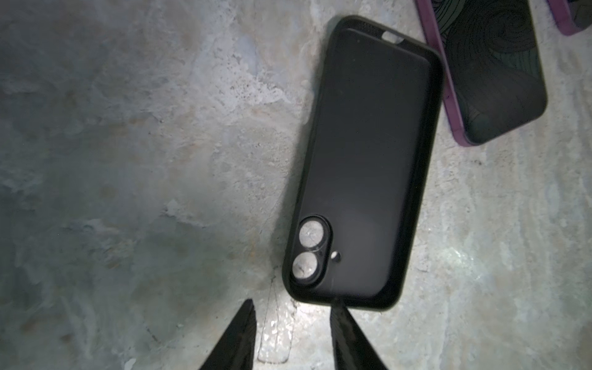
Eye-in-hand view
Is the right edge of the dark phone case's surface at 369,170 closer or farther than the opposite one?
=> farther
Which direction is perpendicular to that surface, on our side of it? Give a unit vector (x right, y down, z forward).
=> [0.18, 0.01, -0.98]
